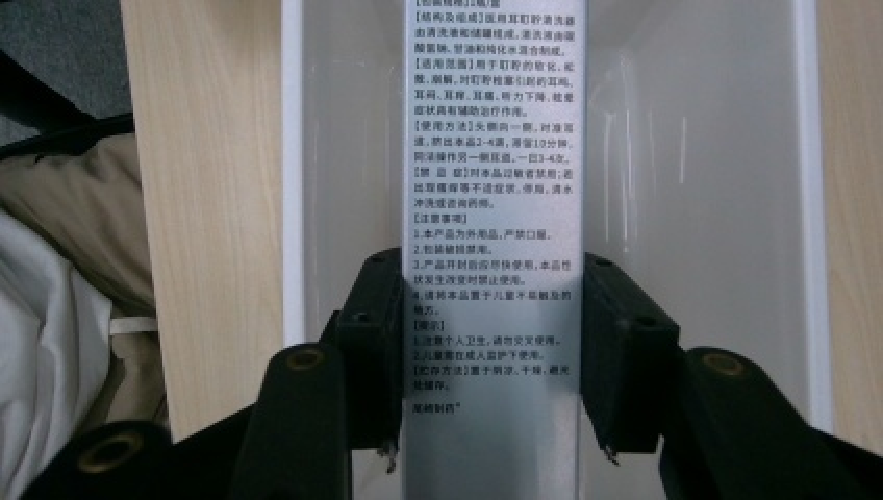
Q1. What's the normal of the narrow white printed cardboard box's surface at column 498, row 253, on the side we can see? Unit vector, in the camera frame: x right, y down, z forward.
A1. (0.03, -0.01, -1.00)

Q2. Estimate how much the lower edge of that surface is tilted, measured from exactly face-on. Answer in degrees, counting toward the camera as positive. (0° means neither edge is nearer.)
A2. 0

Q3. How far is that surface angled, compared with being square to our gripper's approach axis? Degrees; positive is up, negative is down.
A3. 18

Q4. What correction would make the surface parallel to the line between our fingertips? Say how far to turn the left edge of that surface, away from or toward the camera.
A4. turn it 1° away from the camera

